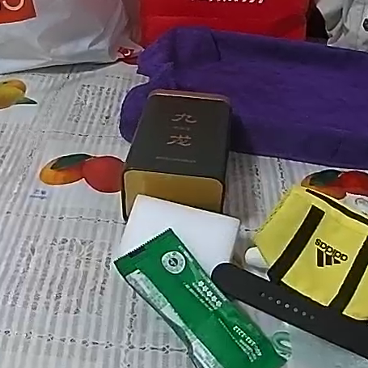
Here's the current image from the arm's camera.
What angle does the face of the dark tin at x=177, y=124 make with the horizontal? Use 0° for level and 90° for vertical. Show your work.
Normal (right, down, forward): (0.03, -0.75, -0.66)
Up: (0.04, -0.76, -0.65)
Result: 1°.
